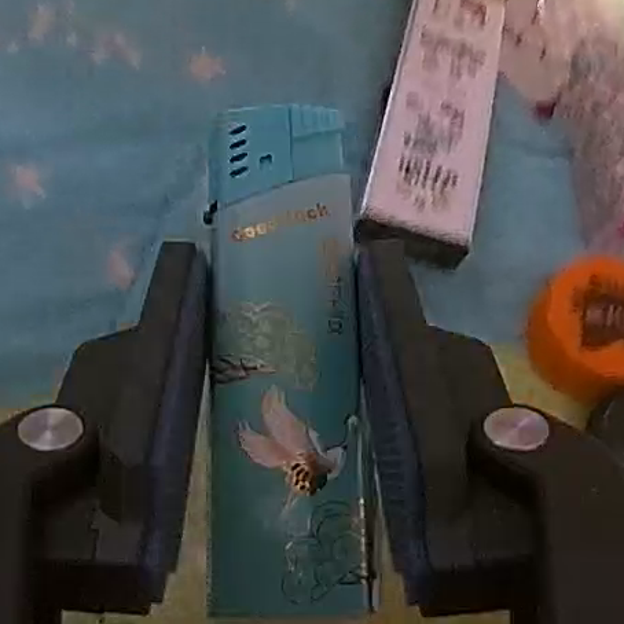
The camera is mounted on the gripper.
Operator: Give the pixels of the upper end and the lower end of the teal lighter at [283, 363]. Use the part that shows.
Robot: [277, 105] and [289, 618]
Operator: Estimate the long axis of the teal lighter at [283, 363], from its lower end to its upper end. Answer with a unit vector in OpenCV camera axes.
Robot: (-0.04, -0.95, 0.31)
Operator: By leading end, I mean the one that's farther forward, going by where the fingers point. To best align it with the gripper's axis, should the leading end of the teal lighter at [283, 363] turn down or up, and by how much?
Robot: Turn it 39° down.
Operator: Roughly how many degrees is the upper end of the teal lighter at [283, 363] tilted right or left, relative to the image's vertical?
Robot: 1° left.
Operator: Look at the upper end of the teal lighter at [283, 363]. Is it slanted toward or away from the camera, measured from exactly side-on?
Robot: Away.
